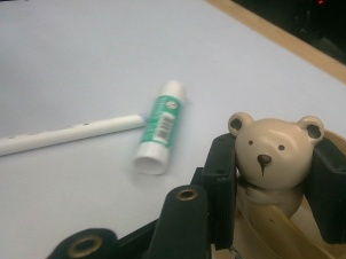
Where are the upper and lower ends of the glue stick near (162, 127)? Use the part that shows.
(176, 81) and (147, 173)
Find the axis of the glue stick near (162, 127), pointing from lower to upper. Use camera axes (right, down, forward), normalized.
x=0.19, y=-0.73, z=0.66
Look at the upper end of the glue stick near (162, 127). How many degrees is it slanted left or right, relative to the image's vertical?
17 deg right
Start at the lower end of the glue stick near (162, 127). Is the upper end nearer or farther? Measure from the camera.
Farther
